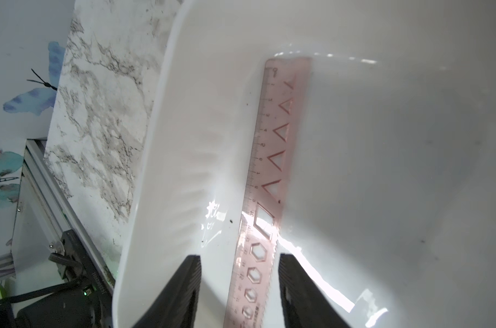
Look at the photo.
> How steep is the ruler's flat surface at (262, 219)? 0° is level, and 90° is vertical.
1 deg
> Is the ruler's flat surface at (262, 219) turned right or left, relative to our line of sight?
Left
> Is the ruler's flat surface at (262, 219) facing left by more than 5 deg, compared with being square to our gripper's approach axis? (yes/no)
Yes
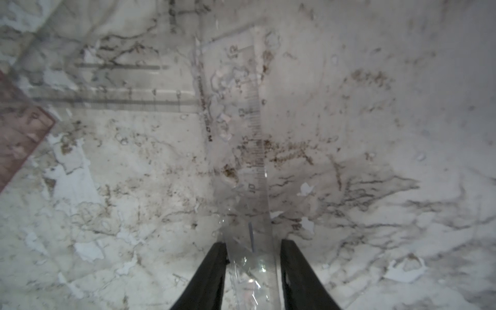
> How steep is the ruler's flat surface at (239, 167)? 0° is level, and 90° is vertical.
0 deg
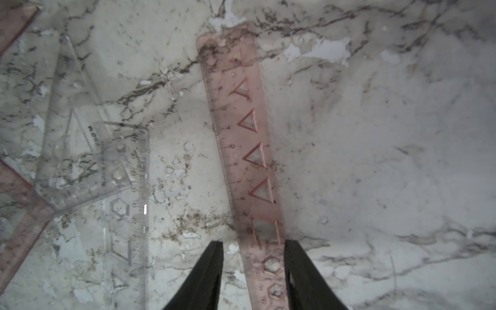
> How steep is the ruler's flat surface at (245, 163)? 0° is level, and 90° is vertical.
0 deg
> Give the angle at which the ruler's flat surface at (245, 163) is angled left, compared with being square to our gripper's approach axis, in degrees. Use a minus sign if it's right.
4
